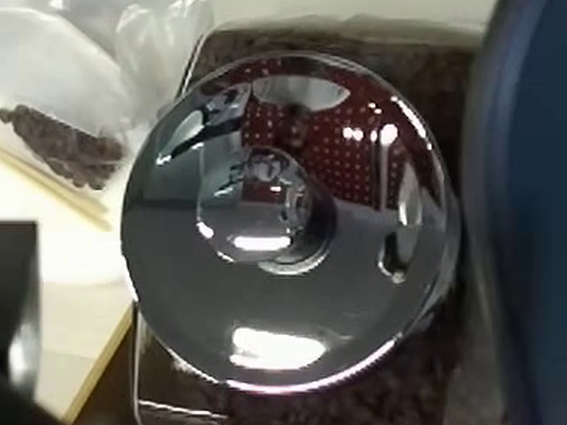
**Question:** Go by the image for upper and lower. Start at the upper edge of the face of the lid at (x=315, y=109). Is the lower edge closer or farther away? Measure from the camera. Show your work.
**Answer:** Normal (right, down, forward): x=-0.22, y=-0.14, z=-0.97
Result: closer

